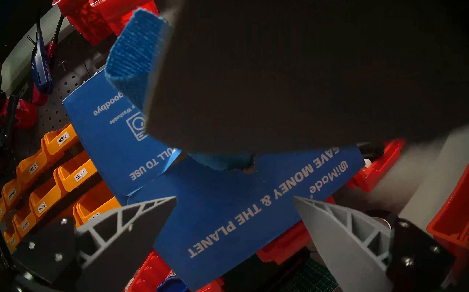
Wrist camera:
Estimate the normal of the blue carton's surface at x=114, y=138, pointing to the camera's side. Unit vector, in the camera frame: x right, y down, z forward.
(0.12, -0.02, -0.99)
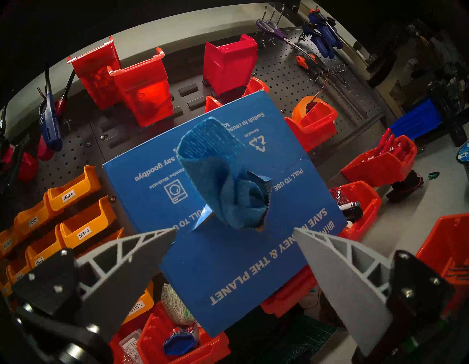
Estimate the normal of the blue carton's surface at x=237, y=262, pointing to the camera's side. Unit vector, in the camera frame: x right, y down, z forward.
(0.23, -0.18, -0.96)
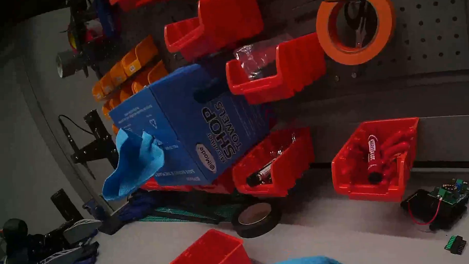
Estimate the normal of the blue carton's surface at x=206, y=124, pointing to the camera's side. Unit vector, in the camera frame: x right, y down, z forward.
(0.66, -0.12, -0.74)
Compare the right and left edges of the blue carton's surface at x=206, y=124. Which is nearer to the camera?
the left edge
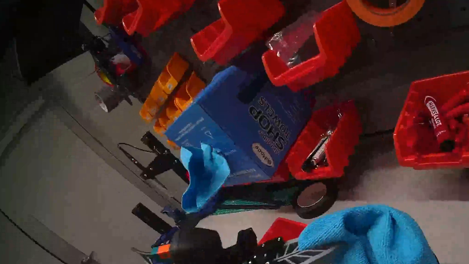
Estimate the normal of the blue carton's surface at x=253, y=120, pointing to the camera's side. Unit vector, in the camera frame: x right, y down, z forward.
(0.51, -0.24, -0.83)
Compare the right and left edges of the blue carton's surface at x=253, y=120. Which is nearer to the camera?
the left edge
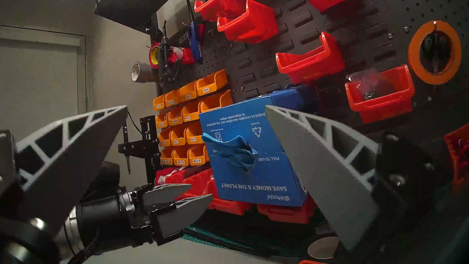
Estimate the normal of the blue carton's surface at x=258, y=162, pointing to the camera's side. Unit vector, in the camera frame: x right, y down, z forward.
(-0.60, 0.25, -0.76)
